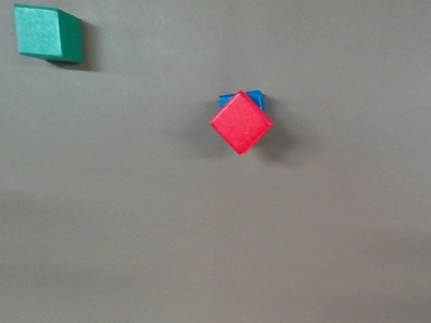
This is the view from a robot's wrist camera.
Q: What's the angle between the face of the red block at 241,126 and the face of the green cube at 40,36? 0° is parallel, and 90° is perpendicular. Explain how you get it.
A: Normal (right, down, forward): [-0.14, 0.12, -0.98]
Other normal: [-0.17, 0.09, -0.98]
Result: 2°.
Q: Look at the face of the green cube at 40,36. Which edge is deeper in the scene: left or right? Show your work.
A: Normal (right, down, forward): [-0.17, 0.09, -0.98]
Result: Left.
